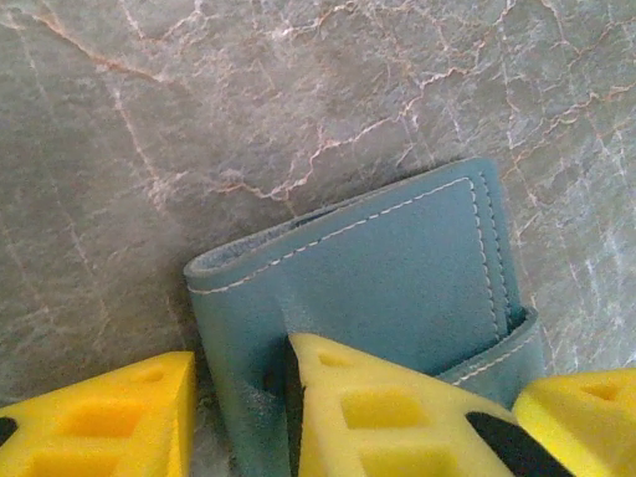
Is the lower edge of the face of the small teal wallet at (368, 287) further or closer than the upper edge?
Further
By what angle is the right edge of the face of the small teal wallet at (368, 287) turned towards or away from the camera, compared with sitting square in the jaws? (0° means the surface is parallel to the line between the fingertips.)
Away from the camera by 26°
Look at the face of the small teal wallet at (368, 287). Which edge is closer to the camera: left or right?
The left edge
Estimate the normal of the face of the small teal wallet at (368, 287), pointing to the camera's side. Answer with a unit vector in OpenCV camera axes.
(0.56, 0.14, -0.82)
